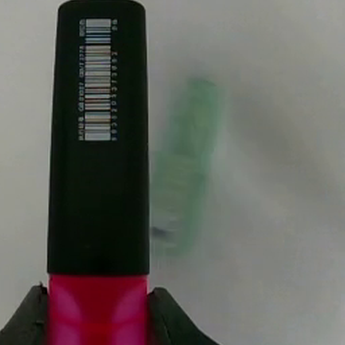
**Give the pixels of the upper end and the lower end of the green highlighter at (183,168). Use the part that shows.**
(199,77) and (168,256)

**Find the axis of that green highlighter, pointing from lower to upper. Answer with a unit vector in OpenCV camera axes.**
(0.17, -0.99, 0.01)

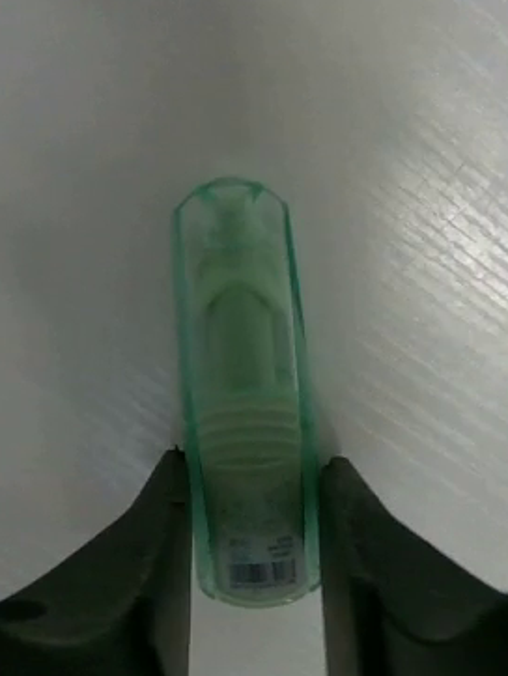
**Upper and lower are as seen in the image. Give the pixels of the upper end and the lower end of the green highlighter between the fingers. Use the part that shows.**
(230,177) and (267,606)

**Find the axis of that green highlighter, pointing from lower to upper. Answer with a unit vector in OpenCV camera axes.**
(-0.08, -0.99, -0.13)

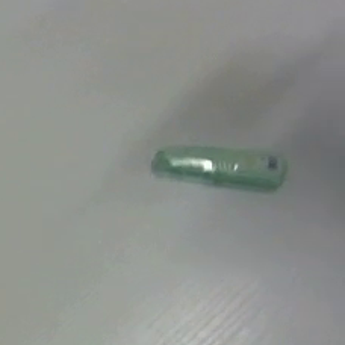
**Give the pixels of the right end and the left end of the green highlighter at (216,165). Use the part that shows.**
(285,173) and (153,158)

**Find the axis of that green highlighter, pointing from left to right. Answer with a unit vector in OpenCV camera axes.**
(0.98, 0.16, 0.11)

